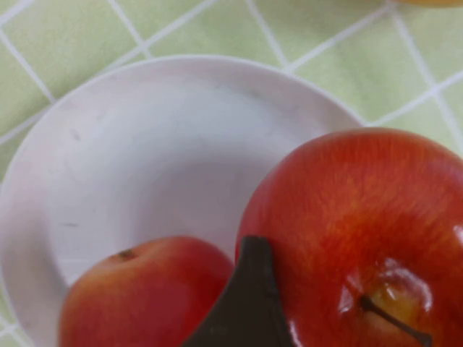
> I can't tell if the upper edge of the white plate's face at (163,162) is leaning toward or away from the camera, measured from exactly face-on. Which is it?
toward the camera
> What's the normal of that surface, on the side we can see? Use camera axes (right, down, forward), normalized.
[-0.05, 0.27, -0.96]
